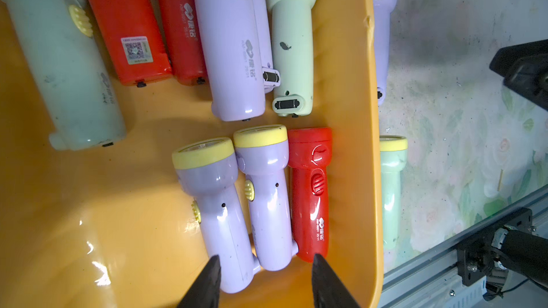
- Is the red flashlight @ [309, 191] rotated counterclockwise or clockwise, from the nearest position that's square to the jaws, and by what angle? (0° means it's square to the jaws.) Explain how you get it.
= Ends: upper [308, 128]; lower [311, 262]
Axis, lower to upper (right, down, forward): [-0.06, -0.98, -0.19]
Fingers: [-0.04, -0.48, 0.88]
Result: 4 deg CCW
